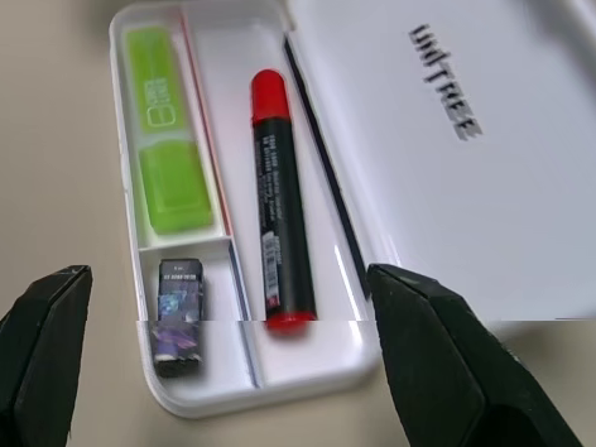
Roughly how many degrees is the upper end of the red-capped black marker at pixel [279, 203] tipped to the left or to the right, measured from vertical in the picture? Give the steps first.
Ends: upper [266, 69]; lower [292, 332]
Result: 6 degrees to the left
